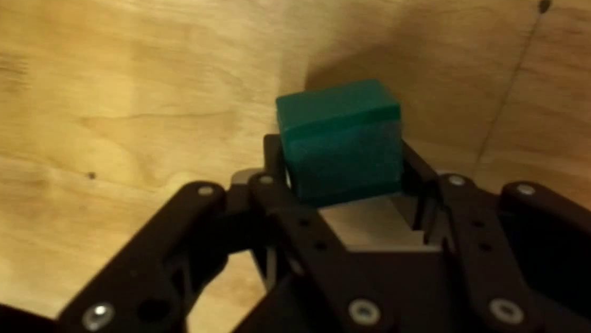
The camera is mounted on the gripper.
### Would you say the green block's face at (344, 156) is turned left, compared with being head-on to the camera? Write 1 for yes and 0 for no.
0

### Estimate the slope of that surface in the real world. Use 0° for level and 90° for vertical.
13 degrees

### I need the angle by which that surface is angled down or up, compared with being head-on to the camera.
Down by 19 degrees

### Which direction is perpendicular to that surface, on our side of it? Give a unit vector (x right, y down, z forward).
(0.08, 0.34, -0.94)

